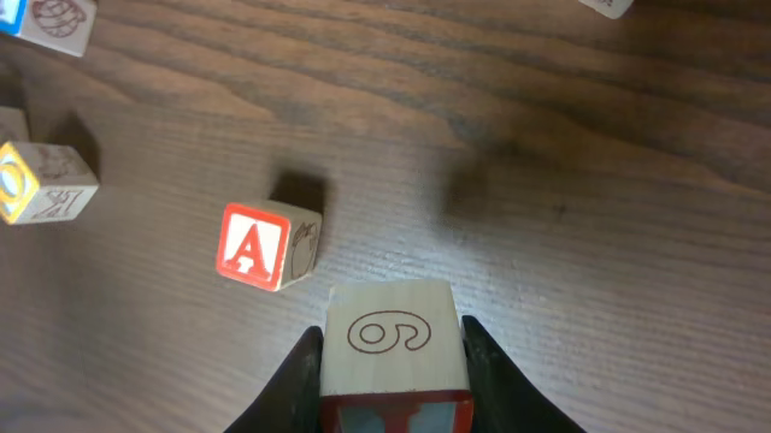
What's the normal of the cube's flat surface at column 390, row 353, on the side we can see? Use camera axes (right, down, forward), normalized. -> [-0.06, -0.82, -0.57]
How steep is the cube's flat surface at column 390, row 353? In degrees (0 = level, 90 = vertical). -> 59°.
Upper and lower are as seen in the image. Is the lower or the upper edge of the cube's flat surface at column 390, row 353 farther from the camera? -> Upper.
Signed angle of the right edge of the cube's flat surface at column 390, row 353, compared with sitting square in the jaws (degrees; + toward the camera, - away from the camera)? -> 4
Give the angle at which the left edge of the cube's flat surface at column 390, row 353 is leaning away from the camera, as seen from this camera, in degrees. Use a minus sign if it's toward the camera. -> 4
